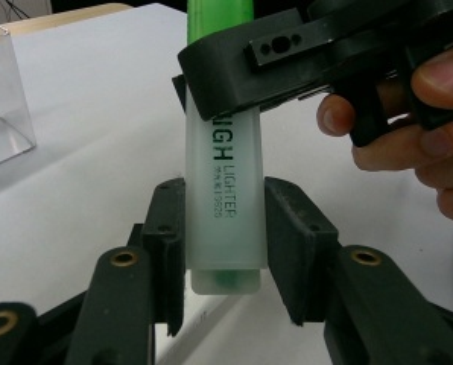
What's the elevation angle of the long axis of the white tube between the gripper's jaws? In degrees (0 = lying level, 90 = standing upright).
41°
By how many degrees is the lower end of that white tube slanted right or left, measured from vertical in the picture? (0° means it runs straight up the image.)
left by 2°
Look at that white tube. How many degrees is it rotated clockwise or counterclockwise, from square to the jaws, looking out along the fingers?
clockwise by 2°
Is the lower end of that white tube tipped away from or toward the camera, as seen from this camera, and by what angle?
toward by 5°
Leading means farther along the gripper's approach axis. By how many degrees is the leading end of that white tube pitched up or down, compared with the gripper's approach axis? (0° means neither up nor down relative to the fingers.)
up by 67°
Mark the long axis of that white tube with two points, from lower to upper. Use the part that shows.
column 221, row 293 and column 227, row 93
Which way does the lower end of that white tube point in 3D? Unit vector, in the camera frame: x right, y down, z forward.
[-0.03, 0.99, -0.10]
